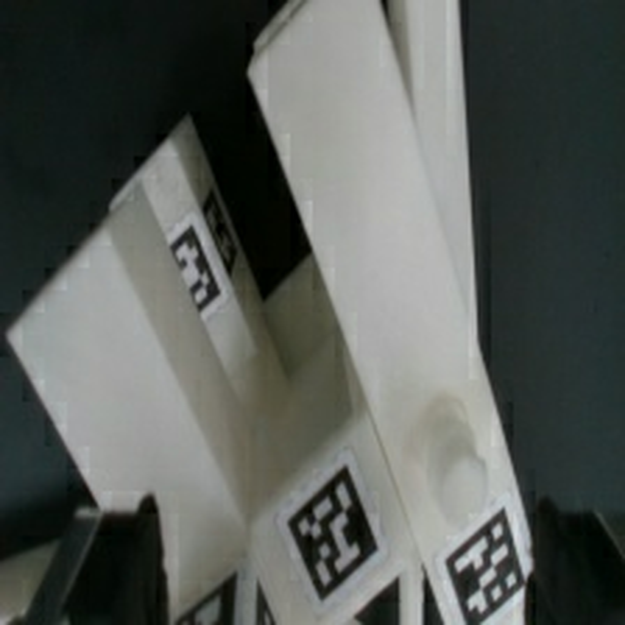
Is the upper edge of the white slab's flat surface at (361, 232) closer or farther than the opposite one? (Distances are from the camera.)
closer
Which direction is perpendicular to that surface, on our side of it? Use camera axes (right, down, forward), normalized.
[0.06, 0.33, -0.94]
